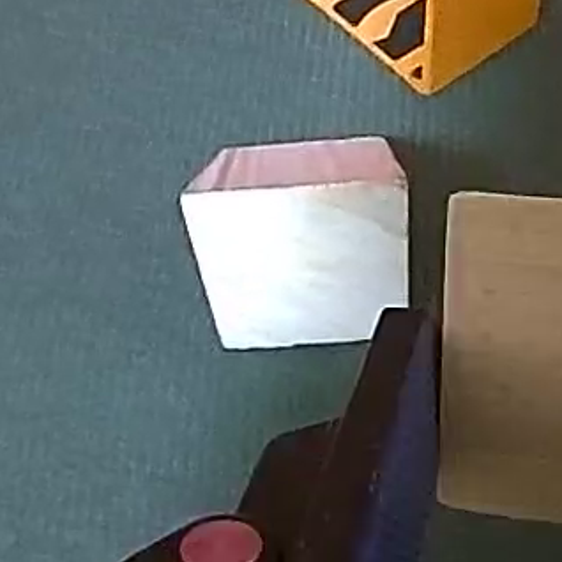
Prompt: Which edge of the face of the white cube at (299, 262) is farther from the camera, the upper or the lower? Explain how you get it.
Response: Normal (right, down, forward): (0.03, 0.80, -0.60)
Result: The lower edge.

